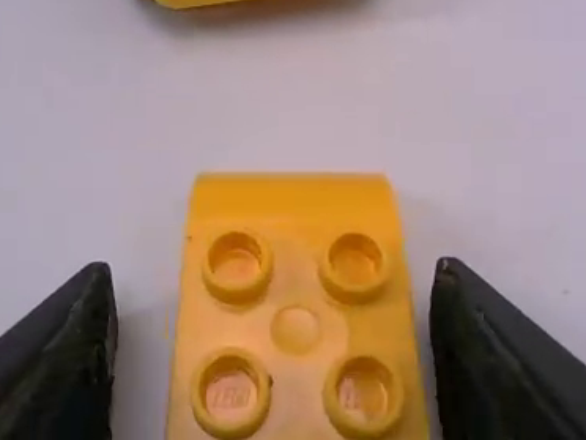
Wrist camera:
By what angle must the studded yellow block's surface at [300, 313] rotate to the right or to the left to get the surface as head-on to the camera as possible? turn it left by 1°
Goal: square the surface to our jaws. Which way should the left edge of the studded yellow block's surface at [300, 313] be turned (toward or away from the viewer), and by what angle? 0°
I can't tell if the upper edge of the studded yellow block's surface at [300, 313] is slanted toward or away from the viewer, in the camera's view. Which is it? away
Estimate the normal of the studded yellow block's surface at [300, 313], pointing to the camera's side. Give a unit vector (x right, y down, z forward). [0.01, -0.41, -0.91]
